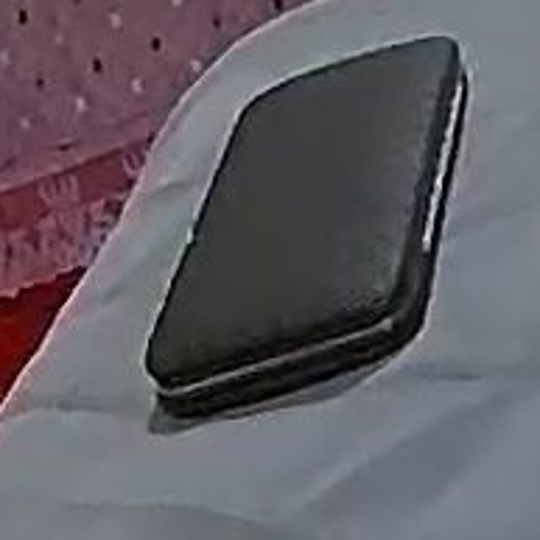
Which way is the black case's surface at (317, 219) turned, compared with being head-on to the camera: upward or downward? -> upward
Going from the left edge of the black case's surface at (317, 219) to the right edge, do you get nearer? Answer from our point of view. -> yep
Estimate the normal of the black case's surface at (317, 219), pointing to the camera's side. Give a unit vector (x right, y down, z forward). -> (-0.39, -0.81, -0.44)
